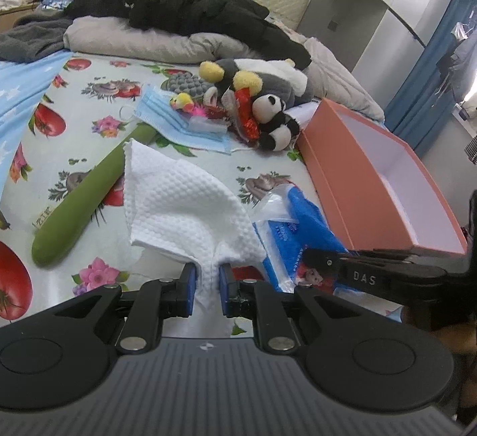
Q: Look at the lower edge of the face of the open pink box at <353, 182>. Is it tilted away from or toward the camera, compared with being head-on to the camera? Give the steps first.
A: Normal (right, down, forward): [-0.92, -0.17, -0.35]
Result: toward
